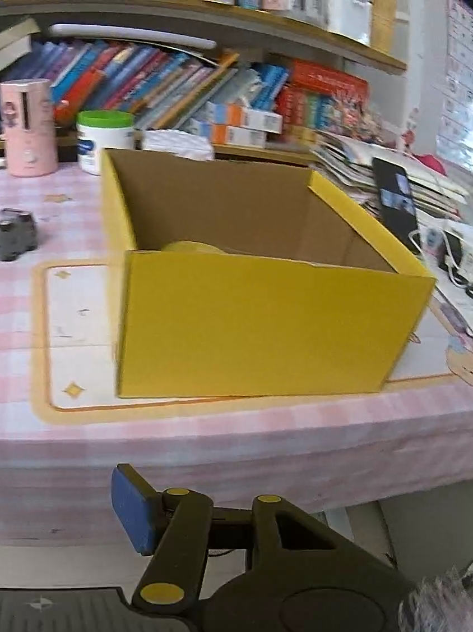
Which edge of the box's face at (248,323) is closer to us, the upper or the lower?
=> The upper edge.
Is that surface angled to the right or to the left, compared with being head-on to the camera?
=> To the right.
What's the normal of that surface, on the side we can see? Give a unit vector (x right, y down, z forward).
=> (0.28, 0.63, -0.73)
